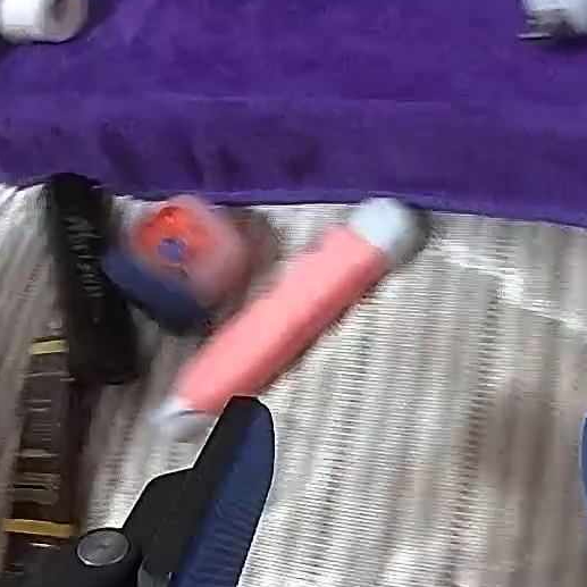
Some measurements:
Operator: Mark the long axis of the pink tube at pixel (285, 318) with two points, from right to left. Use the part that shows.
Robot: (413, 210) and (159, 426)
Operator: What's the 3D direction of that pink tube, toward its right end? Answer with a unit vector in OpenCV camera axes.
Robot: [0.76, -0.64, 0.02]
